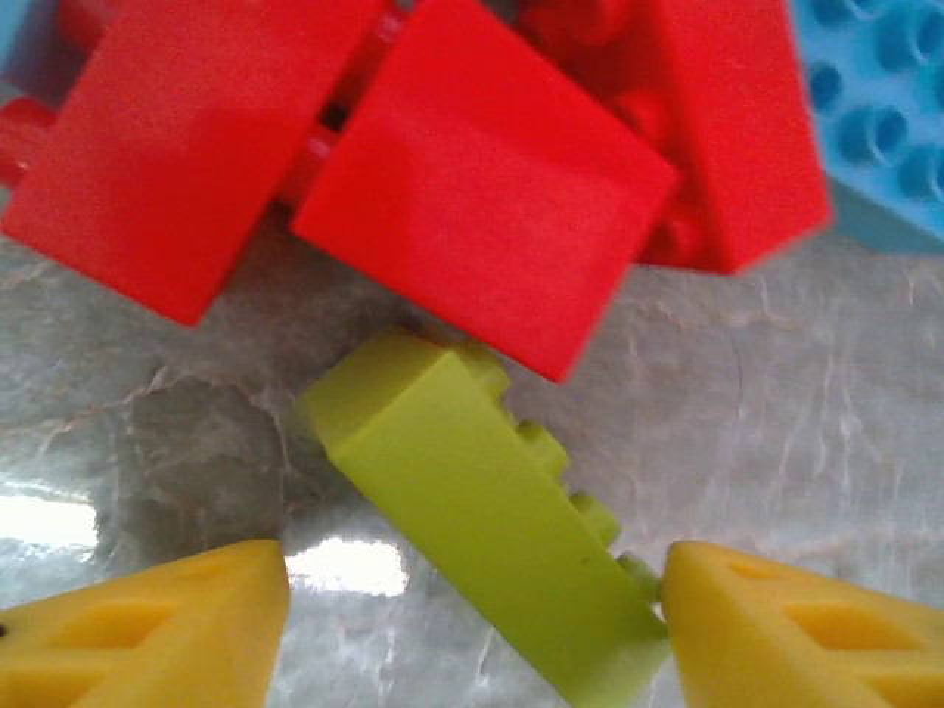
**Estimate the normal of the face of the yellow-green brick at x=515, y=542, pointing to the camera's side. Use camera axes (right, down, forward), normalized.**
x=0.30, y=0.18, z=-0.94

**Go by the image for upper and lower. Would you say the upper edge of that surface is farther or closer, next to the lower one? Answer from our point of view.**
Closer

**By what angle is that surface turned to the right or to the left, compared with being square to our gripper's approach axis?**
19 deg to the right

